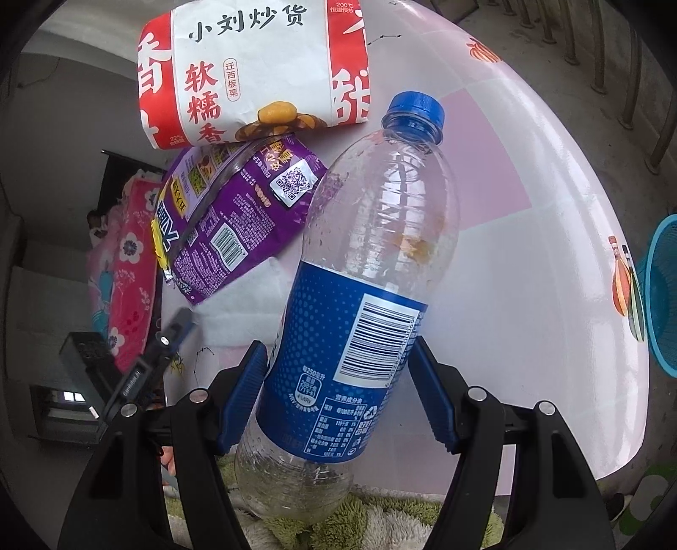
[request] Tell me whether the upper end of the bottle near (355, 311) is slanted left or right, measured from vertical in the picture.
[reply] right
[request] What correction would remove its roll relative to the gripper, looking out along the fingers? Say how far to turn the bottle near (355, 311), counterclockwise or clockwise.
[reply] turn it counterclockwise by 20°
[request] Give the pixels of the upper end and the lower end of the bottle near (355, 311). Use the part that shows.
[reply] (426, 95) and (269, 520)
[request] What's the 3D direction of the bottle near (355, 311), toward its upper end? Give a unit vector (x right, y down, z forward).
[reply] [0.34, -0.94, 0.01]
